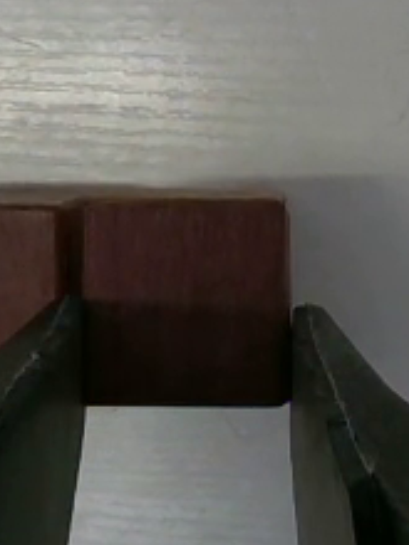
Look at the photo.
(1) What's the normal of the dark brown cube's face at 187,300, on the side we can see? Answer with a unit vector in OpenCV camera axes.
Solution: x=-0.13, y=0.10, z=-0.99
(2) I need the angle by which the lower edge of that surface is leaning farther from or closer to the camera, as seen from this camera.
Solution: farther by 7 degrees
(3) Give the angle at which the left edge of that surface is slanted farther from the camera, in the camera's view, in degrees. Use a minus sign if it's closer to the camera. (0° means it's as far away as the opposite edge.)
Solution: 9
